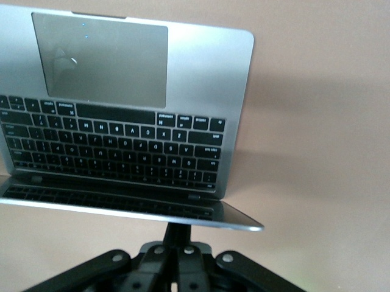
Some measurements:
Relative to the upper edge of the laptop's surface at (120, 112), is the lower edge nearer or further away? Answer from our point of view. further away
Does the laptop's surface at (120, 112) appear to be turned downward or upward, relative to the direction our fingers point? down
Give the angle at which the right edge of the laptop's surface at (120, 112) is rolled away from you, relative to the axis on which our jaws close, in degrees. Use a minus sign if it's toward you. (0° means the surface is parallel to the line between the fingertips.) -4
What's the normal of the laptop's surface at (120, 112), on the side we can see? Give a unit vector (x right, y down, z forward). (-0.07, 0.45, -0.89)
